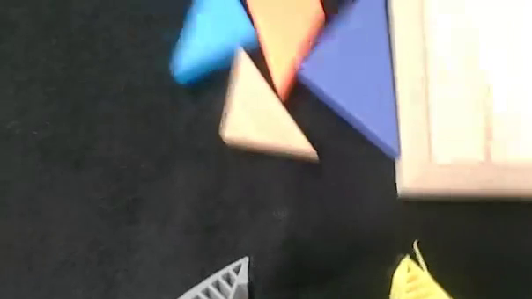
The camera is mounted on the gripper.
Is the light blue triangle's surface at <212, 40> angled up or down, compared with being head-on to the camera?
Up

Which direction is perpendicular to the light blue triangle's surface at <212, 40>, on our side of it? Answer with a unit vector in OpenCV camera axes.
x=-0.07, y=-0.33, z=-0.94

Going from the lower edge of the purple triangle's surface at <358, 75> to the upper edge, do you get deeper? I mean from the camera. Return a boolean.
True

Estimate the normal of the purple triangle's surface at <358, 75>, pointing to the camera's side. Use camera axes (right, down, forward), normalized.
x=-0.07, y=-0.29, z=-0.96

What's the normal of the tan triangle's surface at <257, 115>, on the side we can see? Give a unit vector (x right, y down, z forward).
x=-0.06, y=-0.25, z=-0.97

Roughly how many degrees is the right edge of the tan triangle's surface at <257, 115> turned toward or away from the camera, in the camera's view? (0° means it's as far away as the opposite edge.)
5 deg toward the camera

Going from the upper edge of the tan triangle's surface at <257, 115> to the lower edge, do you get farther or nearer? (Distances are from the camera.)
Nearer

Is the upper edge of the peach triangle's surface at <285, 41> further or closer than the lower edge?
Further

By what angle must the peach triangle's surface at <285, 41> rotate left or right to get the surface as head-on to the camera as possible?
Turn it 1 deg right

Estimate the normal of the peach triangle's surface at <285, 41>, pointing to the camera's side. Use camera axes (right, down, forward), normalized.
x=-0.06, y=-0.27, z=-0.96

